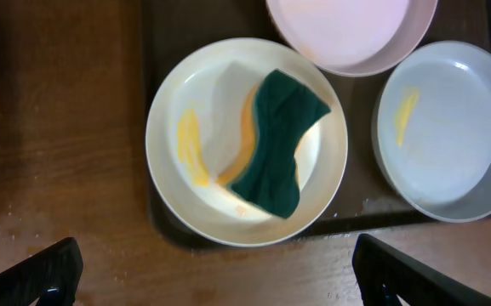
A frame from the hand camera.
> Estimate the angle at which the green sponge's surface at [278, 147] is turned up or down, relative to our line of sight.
6° up
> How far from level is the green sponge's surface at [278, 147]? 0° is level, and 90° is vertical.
7°
